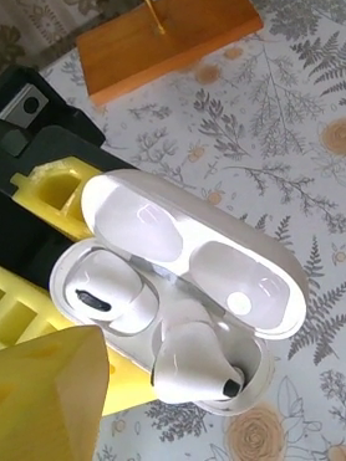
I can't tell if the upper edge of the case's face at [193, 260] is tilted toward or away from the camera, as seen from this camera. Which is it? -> toward
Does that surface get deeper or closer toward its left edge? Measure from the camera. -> deeper
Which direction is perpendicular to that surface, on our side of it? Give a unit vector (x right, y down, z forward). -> [-0.52, 0.42, -0.74]
